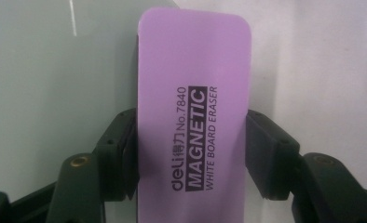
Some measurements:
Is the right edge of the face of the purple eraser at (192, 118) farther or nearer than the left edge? Farther
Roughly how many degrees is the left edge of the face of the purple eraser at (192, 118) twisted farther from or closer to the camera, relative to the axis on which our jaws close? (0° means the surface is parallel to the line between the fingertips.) Closer to the camera by 9°
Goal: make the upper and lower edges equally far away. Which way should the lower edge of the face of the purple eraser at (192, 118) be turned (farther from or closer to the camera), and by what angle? Turn it closer to the camera by 3°
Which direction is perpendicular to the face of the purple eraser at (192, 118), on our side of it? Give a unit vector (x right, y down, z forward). x=0.23, y=0.02, z=-0.97
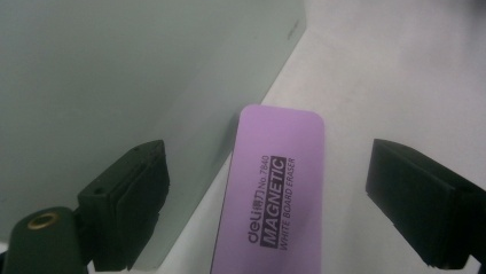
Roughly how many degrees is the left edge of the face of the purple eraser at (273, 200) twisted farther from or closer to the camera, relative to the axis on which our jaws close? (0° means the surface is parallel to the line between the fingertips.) Closer to the camera by 1°
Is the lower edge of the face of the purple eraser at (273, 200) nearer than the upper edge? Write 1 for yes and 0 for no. 1
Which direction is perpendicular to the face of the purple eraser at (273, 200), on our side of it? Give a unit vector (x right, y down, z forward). x=0.02, y=-0.42, z=-0.91
